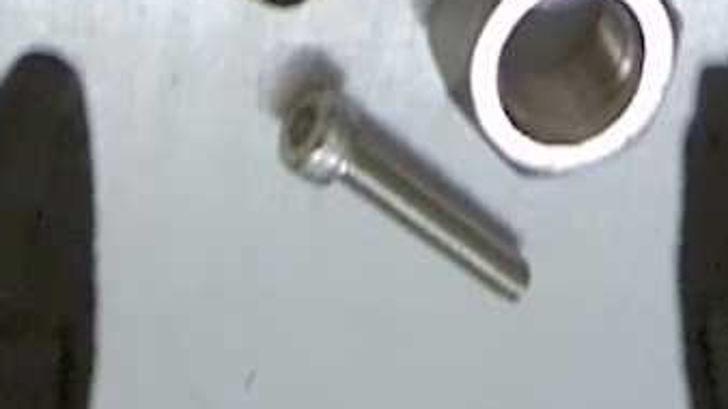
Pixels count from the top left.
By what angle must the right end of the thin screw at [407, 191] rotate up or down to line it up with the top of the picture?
turn it up by 35 deg
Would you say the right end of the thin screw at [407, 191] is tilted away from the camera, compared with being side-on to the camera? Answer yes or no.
yes
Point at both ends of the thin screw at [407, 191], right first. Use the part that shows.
[531, 278] and [288, 108]
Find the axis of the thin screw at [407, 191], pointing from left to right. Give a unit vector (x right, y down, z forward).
[0.70, 0.40, 0.59]
